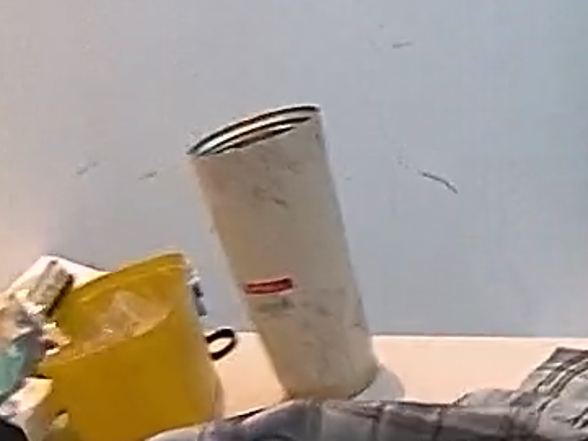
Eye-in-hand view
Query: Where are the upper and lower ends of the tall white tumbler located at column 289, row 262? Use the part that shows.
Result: column 248, row 117 and column 338, row 406
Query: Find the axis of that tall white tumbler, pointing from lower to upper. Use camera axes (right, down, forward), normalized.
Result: x=-0.29, y=-0.91, z=-0.29
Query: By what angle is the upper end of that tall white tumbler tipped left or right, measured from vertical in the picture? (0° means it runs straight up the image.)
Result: 17° left.
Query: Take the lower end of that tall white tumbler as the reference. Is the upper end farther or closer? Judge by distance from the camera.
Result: Closer.
